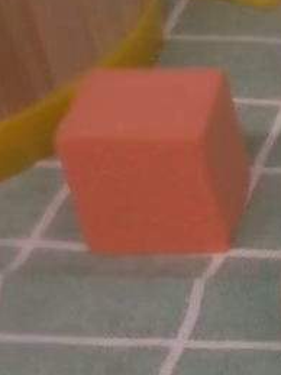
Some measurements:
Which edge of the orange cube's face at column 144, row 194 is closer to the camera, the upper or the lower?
The upper edge
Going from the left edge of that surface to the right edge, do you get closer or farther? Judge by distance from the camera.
Closer
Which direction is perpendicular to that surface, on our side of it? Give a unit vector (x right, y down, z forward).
x=-0.22, y=0.54, z=-0.81
